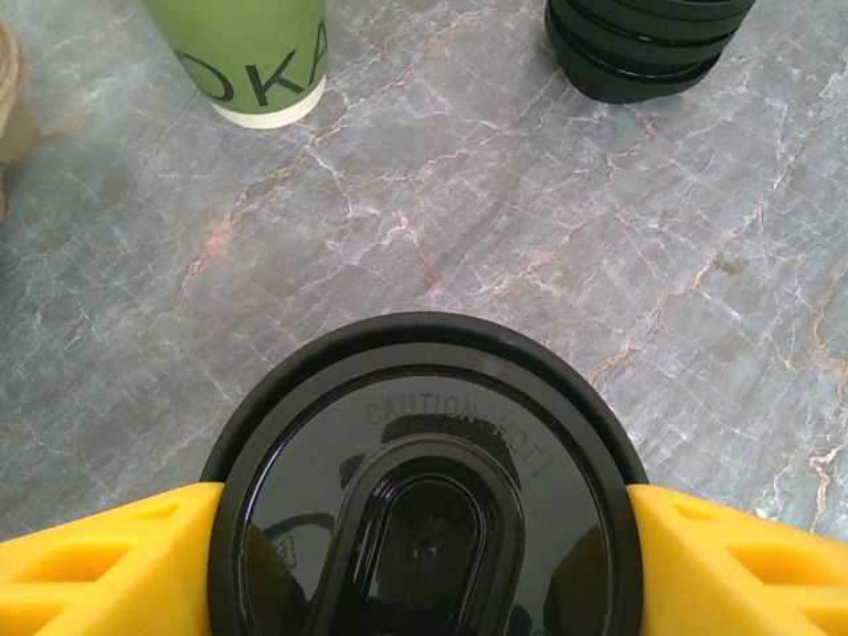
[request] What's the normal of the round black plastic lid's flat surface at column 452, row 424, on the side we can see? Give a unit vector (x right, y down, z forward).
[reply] [0.01, -0.31, -0.95]
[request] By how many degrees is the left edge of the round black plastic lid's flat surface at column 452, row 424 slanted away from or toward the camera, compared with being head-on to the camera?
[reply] Toward the camera by 4 deg.
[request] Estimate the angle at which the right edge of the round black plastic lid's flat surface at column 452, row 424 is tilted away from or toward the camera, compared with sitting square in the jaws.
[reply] Away from the camera by 2 deg.
